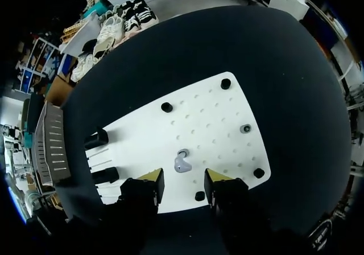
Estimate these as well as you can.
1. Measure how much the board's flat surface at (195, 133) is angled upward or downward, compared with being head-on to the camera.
Upward by 2 degrees
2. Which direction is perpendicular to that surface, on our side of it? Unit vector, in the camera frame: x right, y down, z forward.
[-0.20, -0.08, -0.98]
